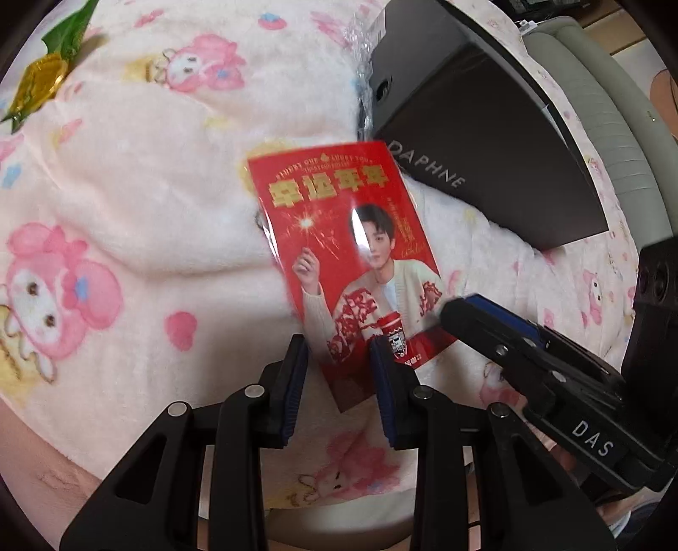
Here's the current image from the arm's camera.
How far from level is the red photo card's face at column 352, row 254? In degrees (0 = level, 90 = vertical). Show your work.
Normal (right, down, forward): [0.37, -0.14, -0.92]
Up: [0.41, -0.17, -0.90]
Result: 4 deg
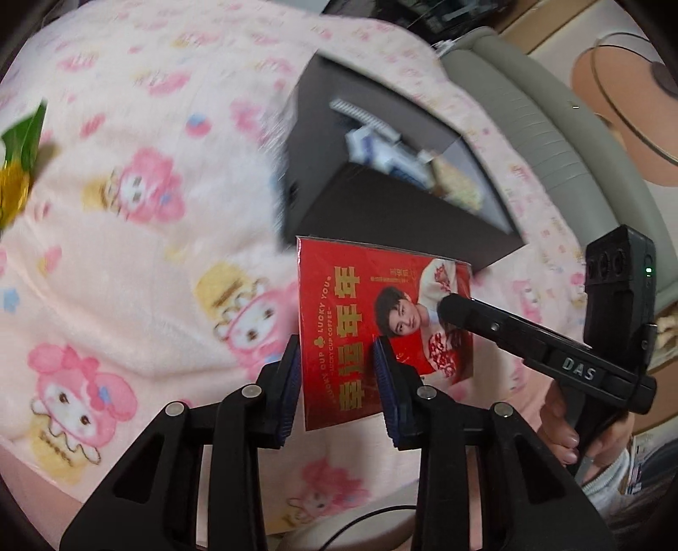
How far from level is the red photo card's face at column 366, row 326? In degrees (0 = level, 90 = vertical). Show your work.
Normal (right, down, forward): [0.46, -0.22, -0.86]
Up: [0.50, -0.37, -0.78]
Result: 10 deg
